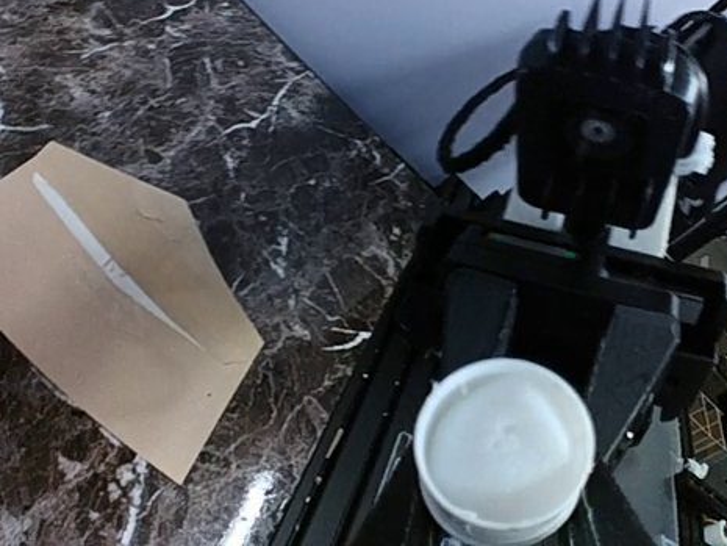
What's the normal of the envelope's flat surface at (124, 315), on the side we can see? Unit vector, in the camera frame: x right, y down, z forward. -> [0.55, -0.47, -0.69]
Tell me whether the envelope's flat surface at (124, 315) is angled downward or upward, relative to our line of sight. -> upward
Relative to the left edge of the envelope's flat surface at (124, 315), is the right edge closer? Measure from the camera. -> no
